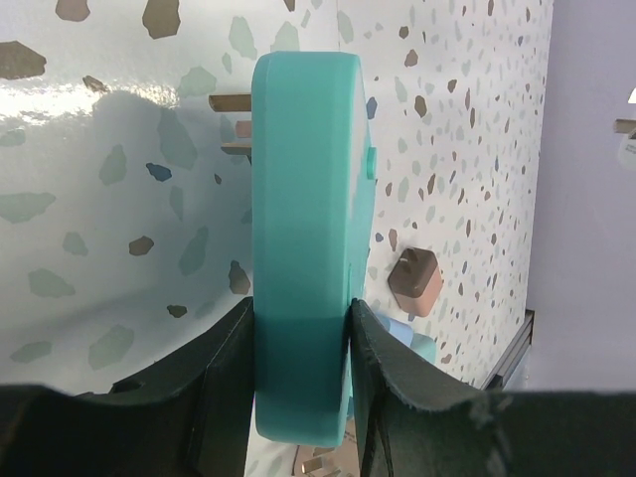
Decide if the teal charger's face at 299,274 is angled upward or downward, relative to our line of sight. downward
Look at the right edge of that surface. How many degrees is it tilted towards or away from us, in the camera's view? towards us by 3°
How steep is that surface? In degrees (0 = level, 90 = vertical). 49°
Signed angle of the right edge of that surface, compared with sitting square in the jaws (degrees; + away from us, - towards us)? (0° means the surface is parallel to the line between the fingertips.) -1
